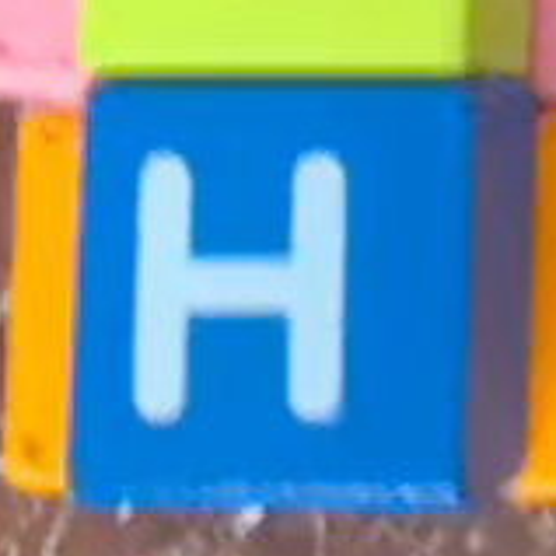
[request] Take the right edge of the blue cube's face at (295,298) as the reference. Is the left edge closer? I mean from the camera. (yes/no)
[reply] no
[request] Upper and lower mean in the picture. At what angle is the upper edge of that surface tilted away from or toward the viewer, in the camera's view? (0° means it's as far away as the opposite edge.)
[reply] toward by 3°
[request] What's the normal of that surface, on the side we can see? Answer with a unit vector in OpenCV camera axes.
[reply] x=-0.41, y=0.04, z=-0.91
